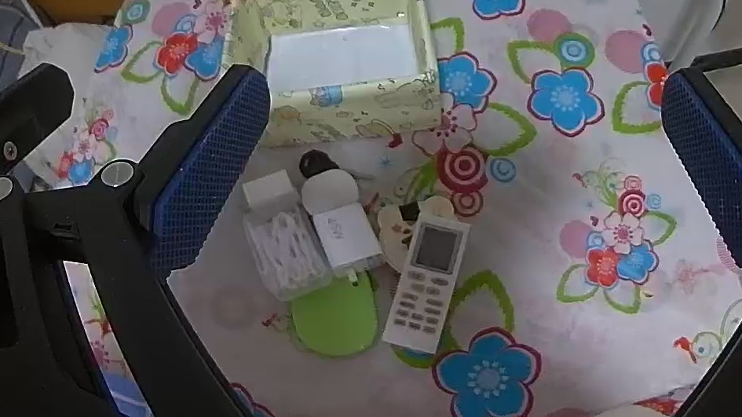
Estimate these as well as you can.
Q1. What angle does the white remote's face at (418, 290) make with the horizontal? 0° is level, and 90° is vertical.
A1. 9°.

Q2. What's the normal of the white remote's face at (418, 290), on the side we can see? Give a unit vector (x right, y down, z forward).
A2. [-0.15, -0.15, -0.98]

